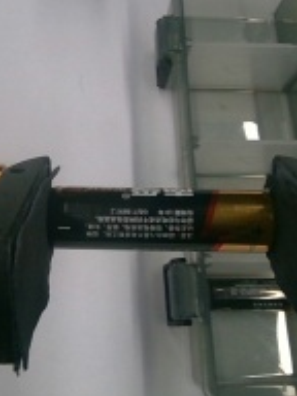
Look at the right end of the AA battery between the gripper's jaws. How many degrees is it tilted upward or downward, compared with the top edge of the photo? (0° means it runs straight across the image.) downward by 2 degrees
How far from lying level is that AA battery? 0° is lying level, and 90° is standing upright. 6 degrees
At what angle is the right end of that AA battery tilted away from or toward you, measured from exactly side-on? away from me by 3 degrees
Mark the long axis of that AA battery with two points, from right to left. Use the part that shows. (273,224) and (49,217)
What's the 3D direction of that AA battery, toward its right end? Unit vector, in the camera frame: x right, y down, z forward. x=1.00, y=0.03, z=0.02
